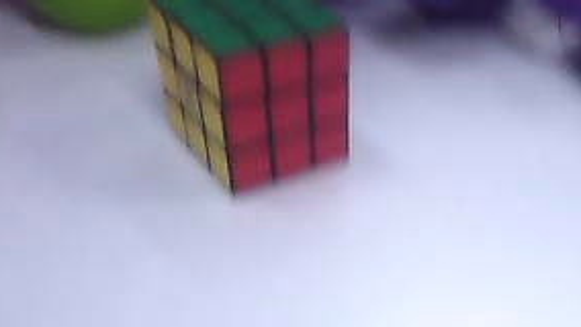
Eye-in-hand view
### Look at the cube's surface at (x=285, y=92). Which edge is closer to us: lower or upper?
Upper

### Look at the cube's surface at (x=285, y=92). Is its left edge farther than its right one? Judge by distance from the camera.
Nope

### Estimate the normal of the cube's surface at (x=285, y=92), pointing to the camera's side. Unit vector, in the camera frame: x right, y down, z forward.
x=0.49, y=0.44, z=-0.75

